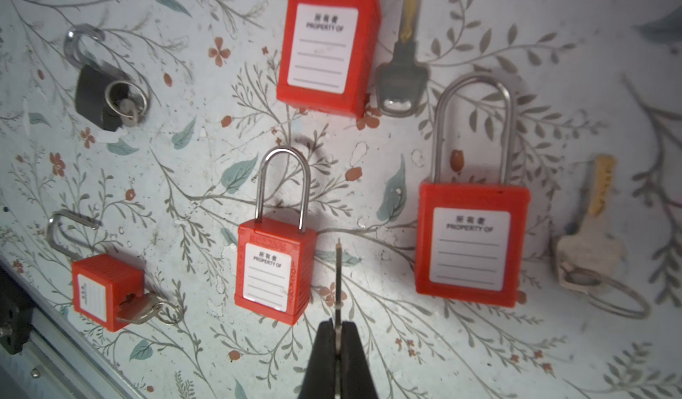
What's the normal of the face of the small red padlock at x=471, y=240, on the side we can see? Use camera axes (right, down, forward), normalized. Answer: (-0.28, 0.15, -0.95)
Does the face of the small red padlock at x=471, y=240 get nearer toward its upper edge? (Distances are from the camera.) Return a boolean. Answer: True
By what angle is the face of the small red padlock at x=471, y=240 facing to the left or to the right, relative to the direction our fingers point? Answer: Left by 18°
